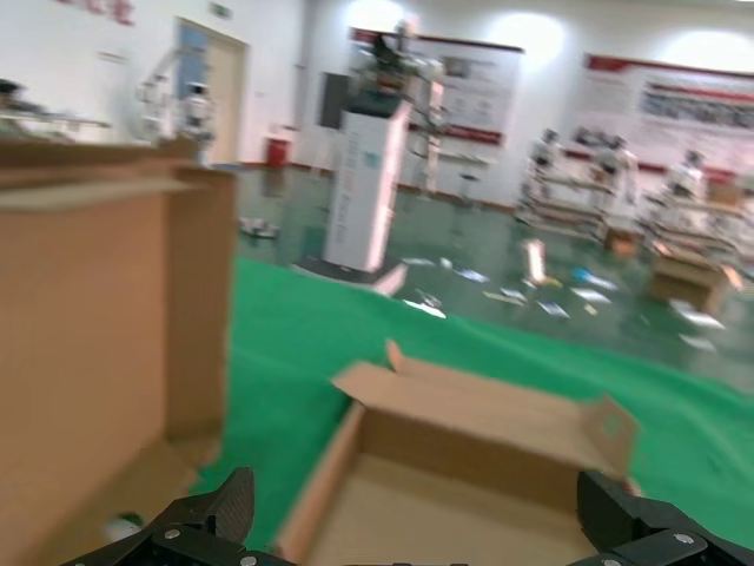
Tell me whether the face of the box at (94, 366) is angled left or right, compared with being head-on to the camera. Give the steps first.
Normal (right, down, forward): (0.96, 0.20, -0.19)
Result: right

